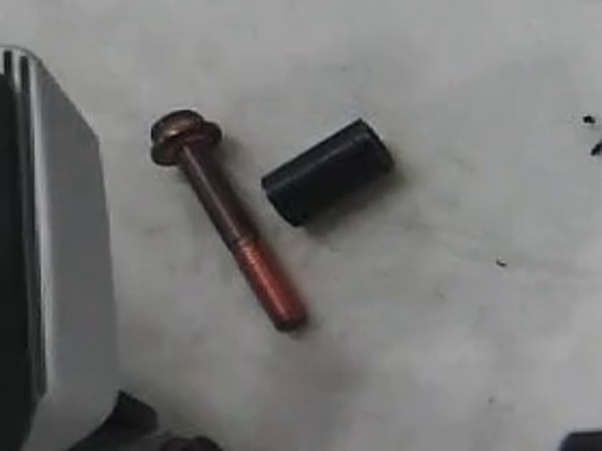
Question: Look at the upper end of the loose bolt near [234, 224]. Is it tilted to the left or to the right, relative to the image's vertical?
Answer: left

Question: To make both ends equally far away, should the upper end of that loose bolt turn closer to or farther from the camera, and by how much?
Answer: turn it 24° closer to the camera

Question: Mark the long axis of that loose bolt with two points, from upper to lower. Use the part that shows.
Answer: [167, 114] and [298, 329]

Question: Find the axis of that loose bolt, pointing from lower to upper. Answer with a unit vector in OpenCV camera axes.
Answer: (-0.47, -0.80, 0.38)

